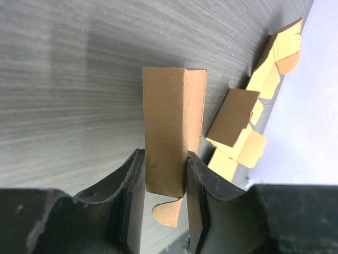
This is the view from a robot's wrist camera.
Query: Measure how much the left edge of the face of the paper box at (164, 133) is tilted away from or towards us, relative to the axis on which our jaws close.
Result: away by 12 degrees
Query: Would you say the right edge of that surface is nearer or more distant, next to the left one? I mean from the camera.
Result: nearer
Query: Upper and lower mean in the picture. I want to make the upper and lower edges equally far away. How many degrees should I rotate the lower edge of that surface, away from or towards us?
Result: turn it towards us by 15 degrees
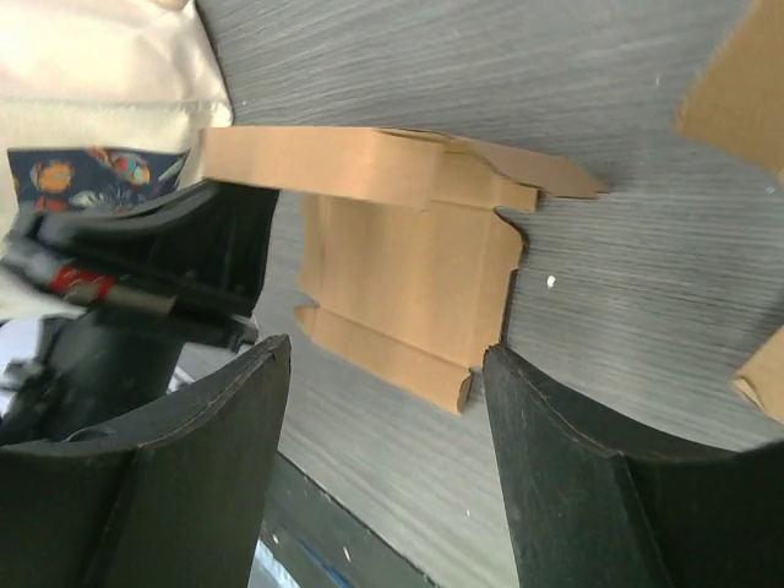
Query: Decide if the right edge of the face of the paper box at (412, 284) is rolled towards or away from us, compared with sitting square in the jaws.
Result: towards
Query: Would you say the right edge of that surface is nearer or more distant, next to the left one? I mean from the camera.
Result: nearer
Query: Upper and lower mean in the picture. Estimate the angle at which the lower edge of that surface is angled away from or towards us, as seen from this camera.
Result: away by 5 degrees
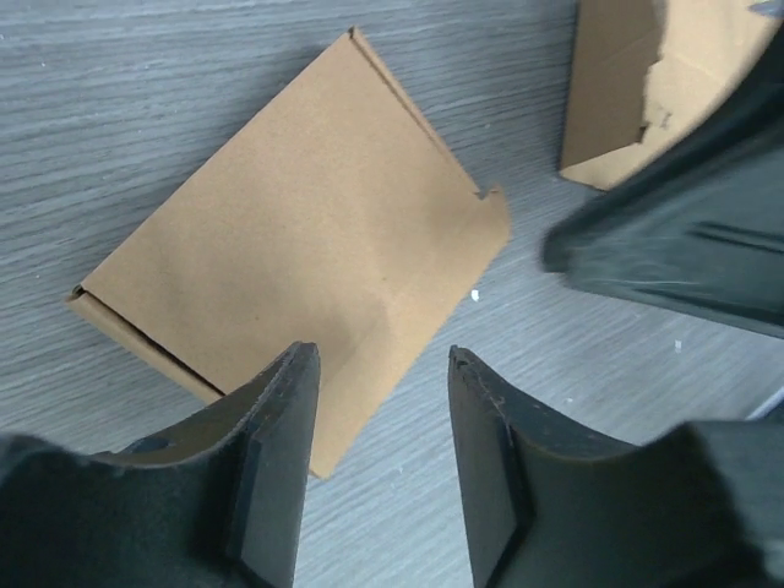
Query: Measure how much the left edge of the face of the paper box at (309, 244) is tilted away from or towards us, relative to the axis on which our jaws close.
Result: towards by 28 degrees
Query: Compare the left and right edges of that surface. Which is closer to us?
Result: left
